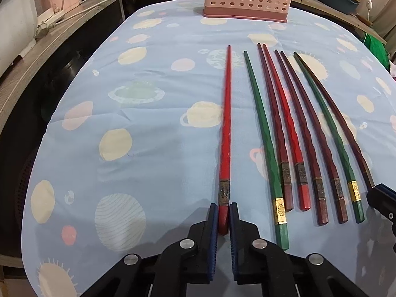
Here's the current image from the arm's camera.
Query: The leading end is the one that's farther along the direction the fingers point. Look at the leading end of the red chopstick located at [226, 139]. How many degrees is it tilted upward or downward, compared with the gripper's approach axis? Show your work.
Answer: Ends: upper [229, 45]; lower [222, 234]
Axis, lower to upper (right, down, forward): x=0.10, y=-0.87, z=0.49
Fingers: x=0.12, y=-0.20, z=0.97
Result: Up by 49°
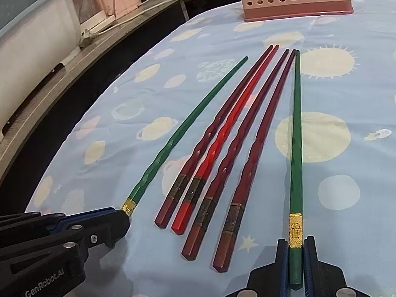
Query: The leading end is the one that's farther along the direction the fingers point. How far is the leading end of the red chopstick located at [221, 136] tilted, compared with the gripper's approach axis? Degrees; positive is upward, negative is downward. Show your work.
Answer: Ends: upper [278, 45]; lower [175, 233]
Axis, lower to upper (right, down, forward): x=0.42, y=-0.74, z=0.52
Fingers: x=0.38, y=-0.12, z=0.92
Result: 42
